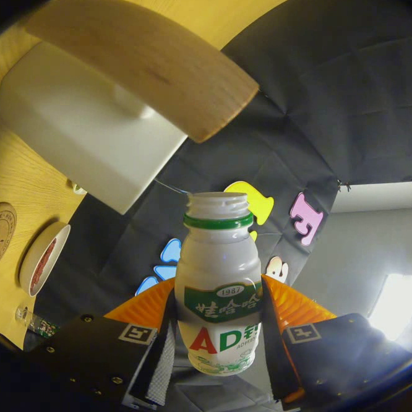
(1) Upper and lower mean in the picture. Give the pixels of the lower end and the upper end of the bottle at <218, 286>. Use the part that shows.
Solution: <212, 375> and <224, 192>
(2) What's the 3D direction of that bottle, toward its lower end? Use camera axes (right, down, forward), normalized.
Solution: (-0.05, 1.00, 0.02)
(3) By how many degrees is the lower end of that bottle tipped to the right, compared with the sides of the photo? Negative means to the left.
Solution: -4
